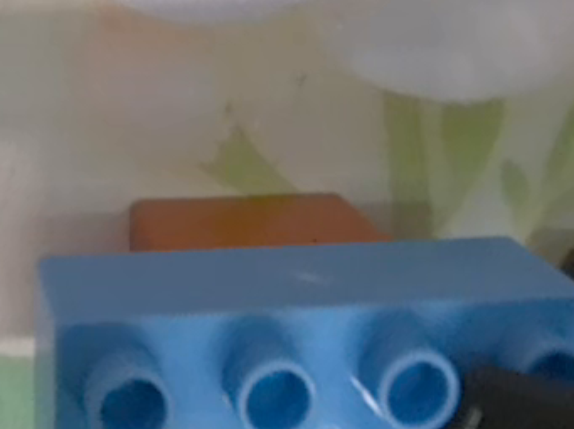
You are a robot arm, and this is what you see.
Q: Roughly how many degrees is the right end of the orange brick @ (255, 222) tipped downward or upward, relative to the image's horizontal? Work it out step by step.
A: Ends: right (387, 218); left (128, 225)
Result: Up by 1°.
